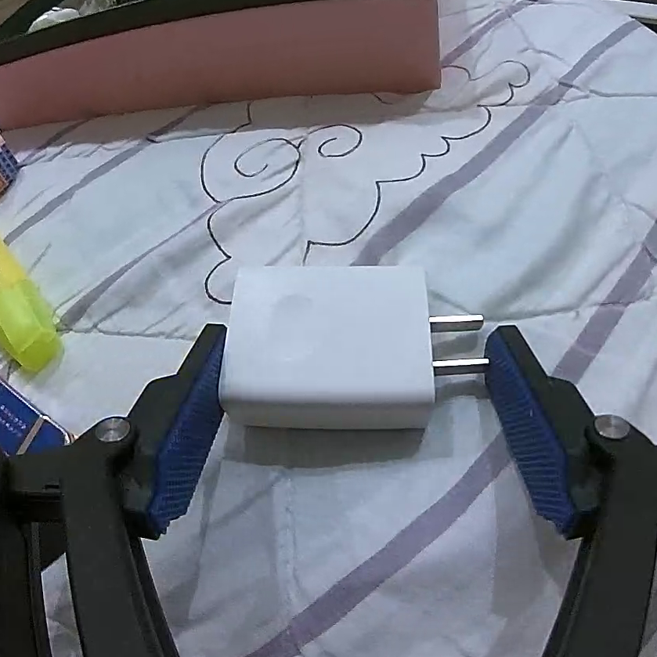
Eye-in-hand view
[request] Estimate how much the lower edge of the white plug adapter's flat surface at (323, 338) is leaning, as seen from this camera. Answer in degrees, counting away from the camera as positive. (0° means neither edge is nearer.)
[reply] -25
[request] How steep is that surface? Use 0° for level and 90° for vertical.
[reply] 7 degrees.
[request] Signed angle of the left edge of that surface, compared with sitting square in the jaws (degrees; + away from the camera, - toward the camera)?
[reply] 2
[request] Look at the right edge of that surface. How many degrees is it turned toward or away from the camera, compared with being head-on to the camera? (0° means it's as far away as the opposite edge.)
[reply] Toward by 5 degrees.
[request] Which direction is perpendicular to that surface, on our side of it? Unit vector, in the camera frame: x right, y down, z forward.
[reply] [-0.08, -0.44, -0.89]
